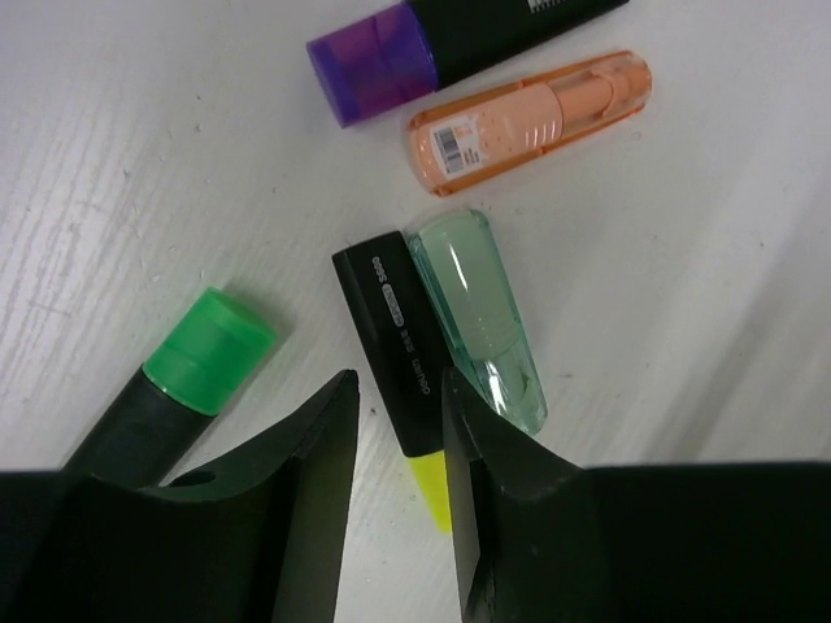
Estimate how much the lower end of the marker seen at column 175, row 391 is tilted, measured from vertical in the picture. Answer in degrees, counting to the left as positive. 39
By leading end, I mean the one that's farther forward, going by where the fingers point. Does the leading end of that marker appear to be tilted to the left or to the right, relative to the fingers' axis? Right.
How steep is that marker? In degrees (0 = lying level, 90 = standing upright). 1°.
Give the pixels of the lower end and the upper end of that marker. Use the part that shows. column 94, row 489 and column 245, row 305
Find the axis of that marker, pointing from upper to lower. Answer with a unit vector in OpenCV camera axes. (-0.64, 0.77, 0.01)
